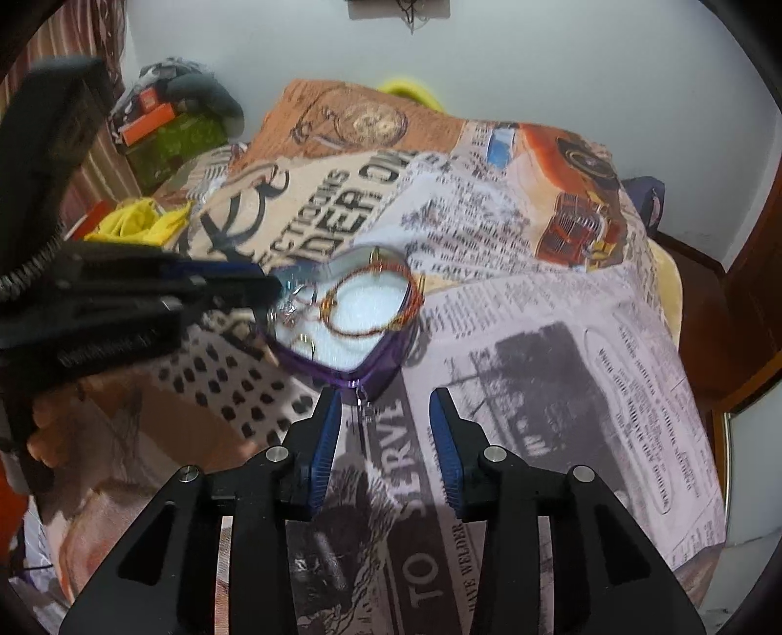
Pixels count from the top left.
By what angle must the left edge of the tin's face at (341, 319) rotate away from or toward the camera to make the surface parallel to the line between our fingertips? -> turn it 6° toward the camera
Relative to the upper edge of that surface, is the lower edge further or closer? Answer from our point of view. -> closer
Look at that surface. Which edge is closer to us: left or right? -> right
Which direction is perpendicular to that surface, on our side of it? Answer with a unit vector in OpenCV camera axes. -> [-0.09, -0.73, -0.68]
